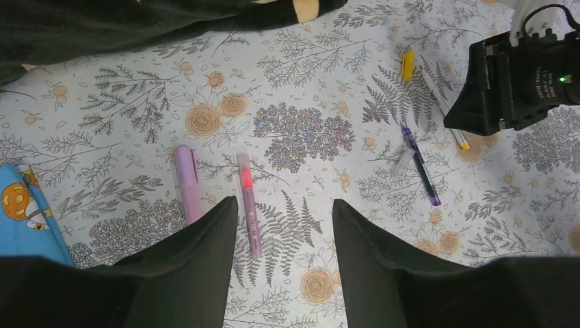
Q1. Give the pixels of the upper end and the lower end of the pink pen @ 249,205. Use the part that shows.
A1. 242,153 and 257,258

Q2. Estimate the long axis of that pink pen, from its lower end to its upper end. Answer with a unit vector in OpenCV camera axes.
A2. [-0.16, -0.98, 0.14]

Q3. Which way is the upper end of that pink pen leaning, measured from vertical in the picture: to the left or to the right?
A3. Left

